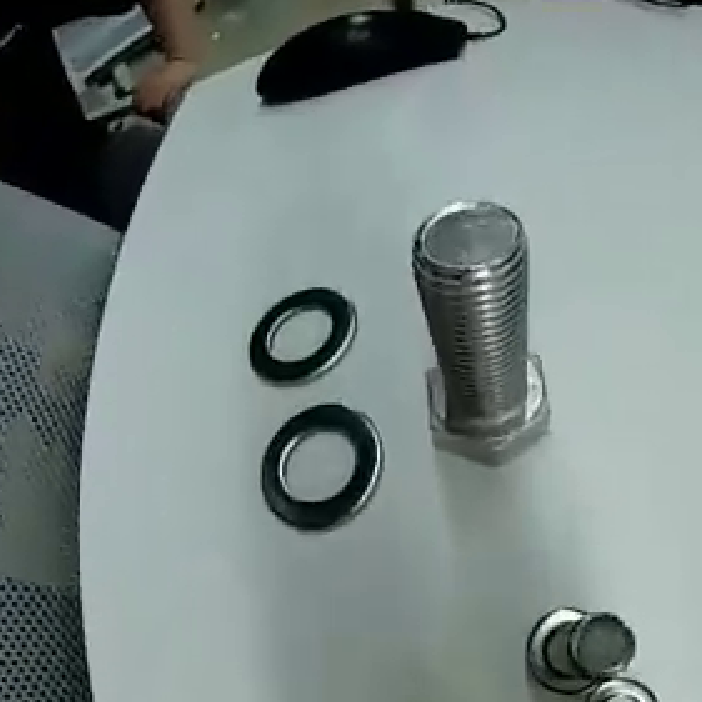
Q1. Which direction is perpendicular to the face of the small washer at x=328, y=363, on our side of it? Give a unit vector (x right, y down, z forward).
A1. [-0.31, -0.55, -0.78]

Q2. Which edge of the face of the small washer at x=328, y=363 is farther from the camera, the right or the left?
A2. the left edge

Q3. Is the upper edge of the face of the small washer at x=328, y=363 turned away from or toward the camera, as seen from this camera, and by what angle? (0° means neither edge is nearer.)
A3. 34 degrees away from the camera

